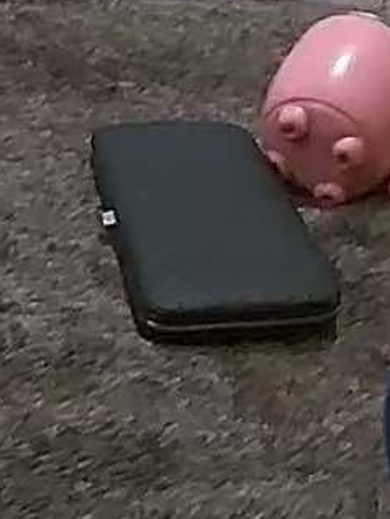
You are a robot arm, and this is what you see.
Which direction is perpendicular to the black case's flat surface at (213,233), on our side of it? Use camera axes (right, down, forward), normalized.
(0.09, -0.82, -0.56)

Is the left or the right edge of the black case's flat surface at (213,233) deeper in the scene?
Right

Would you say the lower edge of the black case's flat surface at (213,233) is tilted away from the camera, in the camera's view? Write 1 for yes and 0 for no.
0

